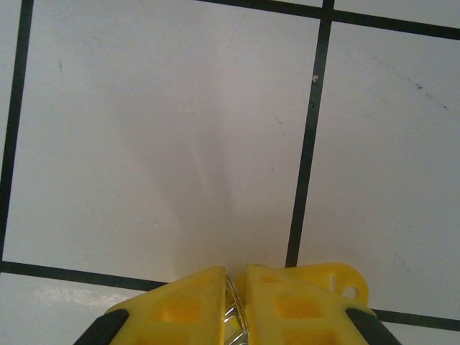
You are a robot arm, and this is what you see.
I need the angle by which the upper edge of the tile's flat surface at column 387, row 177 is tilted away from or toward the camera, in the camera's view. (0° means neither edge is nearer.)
toward the camera by 2°

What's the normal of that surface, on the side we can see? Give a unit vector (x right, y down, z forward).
(0.02, 0.01, -1.00)

